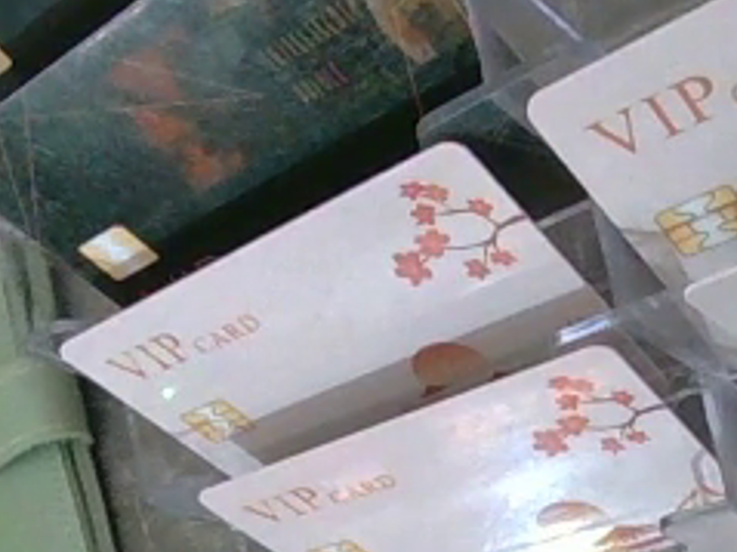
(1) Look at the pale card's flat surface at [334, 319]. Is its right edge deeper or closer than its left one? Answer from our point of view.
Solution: closer
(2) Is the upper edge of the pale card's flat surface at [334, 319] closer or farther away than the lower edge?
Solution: closer
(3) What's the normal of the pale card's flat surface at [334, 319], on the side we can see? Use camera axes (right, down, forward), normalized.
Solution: (-0.20, 0.72, -0.67)
